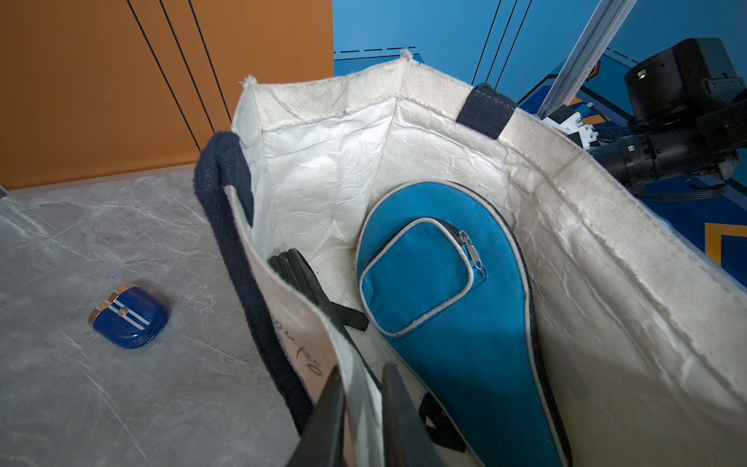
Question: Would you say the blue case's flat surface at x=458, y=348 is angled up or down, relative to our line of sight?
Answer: down

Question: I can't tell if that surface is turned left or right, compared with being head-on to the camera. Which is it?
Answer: left

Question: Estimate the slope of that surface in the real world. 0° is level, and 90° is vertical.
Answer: 63 deg

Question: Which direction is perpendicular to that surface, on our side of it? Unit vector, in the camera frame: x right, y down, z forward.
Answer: [-0.63, 0.16, -0.76]

